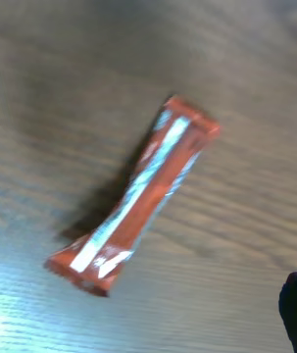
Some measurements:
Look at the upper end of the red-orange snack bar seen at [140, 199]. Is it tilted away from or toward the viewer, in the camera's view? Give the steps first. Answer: Ends: upper [198, 109]; lower [81, 291]
Axis, lower to upper (right, down, forward): x=0.51, y=-0.80, z=0.32
Result: Away from the viewer.
